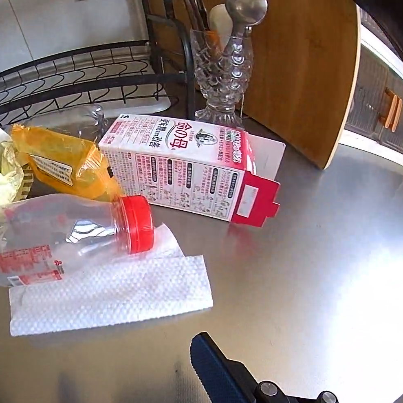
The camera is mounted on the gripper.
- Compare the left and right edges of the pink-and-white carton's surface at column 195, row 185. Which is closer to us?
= right
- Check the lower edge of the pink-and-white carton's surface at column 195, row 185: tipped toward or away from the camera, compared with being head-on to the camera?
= away
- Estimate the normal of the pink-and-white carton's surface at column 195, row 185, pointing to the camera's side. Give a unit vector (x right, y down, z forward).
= [-0.16, 0.69, -0.70]
